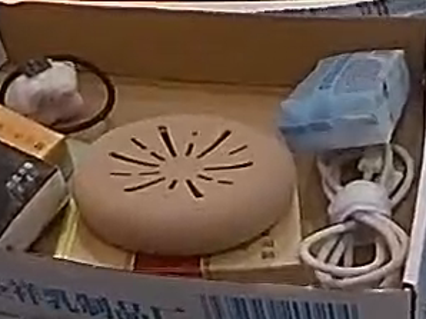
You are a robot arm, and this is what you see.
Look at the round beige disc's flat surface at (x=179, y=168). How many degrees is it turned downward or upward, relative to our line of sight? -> 56° upward.
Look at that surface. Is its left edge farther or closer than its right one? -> Farther.
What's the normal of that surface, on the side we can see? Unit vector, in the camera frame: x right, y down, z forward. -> [-0.14, -0.82, -0.56]
